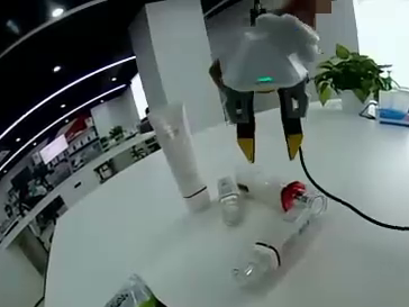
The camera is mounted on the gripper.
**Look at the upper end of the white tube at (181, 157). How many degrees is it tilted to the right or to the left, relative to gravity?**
0 deg

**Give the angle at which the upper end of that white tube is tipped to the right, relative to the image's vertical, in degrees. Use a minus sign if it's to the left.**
-19

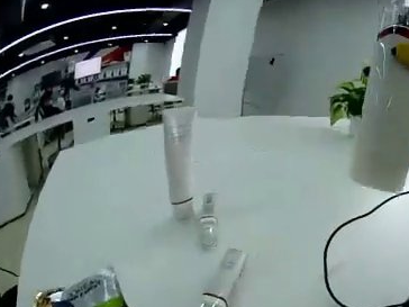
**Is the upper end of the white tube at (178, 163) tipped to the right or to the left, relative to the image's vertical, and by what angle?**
To the left by 2 deg

